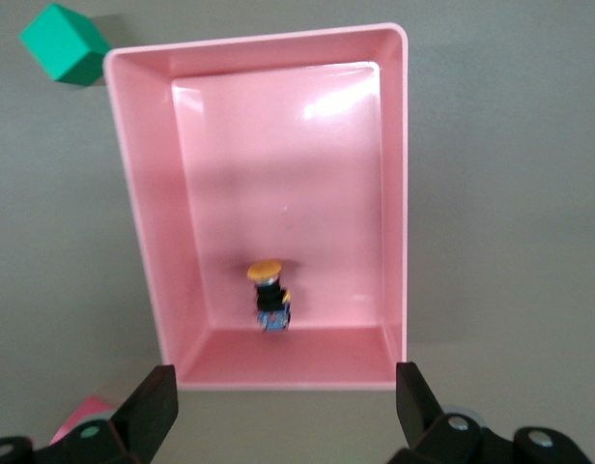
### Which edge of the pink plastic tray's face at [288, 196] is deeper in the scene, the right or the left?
The left edge.

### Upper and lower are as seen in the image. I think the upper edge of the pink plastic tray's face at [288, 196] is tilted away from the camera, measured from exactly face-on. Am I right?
No.

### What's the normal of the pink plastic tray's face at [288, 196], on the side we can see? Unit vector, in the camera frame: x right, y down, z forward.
[-0.12, 0.29, -0.95]

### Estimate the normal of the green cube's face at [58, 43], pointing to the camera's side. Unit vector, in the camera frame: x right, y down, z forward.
[-0.10, 0.28, -0.95]

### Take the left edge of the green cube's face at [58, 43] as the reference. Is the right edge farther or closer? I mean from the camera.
Closer.

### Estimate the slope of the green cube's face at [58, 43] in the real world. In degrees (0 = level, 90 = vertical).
1 deg.

